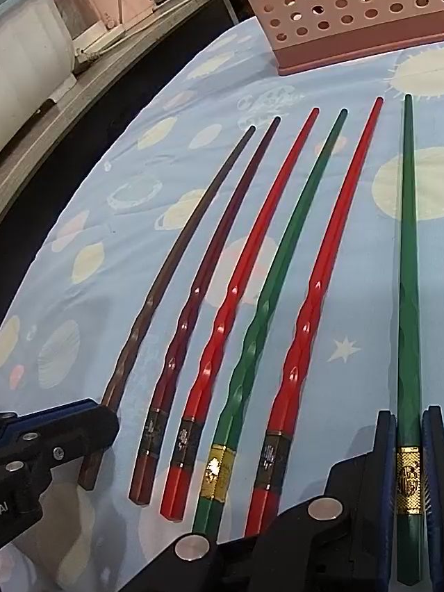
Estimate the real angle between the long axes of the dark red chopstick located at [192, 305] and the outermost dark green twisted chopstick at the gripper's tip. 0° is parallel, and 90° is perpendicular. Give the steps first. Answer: Ends: upper [278, 117]; lower [138, 504]
Axis, lower to upper (right, down, forward): (0.29, -0.83, 0.48)
Other ends: upper [408, 94]; lower [410, 584]
Other axis, lower to upper: (0.24, -0.80, 0.55)
Result: 5°
